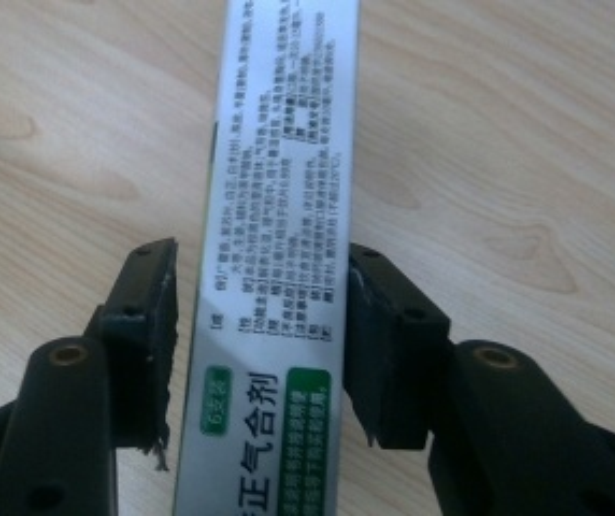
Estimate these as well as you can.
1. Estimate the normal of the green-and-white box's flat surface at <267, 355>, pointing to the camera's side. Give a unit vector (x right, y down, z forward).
[0.23, -0.22, -0.95]
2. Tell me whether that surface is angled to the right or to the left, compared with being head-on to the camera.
right
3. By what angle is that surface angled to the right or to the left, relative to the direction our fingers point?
1 deg right
